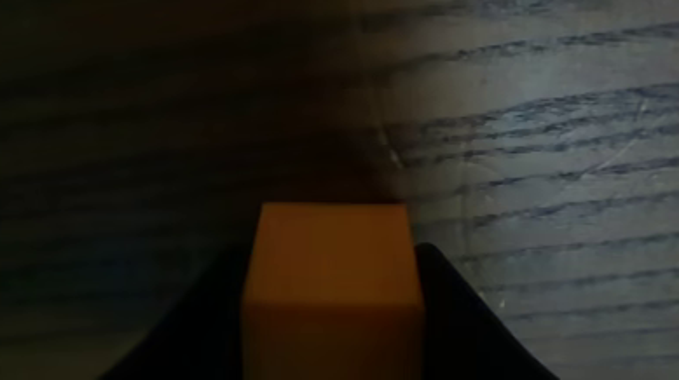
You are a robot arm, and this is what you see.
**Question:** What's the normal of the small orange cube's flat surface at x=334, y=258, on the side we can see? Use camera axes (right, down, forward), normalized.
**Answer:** (0.02, -0.83, -0.55)

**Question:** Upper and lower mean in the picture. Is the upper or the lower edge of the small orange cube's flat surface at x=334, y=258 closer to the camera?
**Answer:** The lower edge

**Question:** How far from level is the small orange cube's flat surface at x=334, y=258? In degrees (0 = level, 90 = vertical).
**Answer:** 85°

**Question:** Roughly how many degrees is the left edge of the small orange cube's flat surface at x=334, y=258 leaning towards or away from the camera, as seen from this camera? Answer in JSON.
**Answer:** {"direction": "towards", "degrees": 2}

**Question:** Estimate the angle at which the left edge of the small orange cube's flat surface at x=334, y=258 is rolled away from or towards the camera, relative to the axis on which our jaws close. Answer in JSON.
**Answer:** {"direction": "towards", "degrees": 1}

